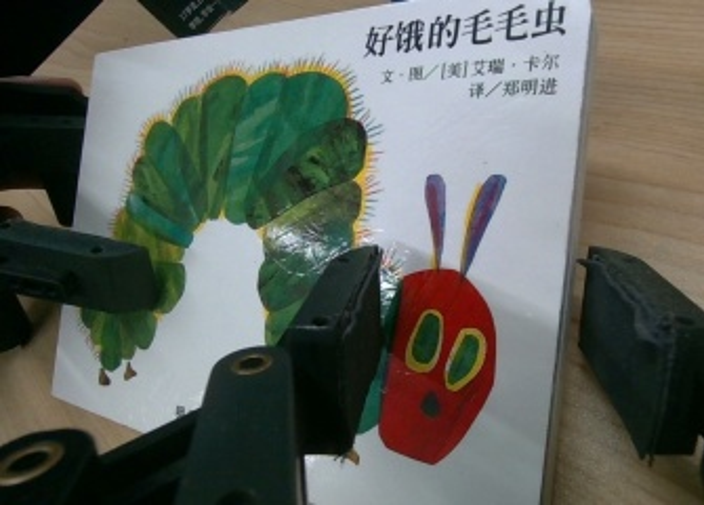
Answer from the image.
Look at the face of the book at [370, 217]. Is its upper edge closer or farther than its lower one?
Farther.
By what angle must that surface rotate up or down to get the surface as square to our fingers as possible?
Turn it down by 25°.
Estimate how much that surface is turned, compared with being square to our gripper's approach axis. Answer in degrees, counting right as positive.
-25
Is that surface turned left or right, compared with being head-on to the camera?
Left.
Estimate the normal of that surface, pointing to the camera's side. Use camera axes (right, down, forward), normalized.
(-0.56, -0.12, -0.82)
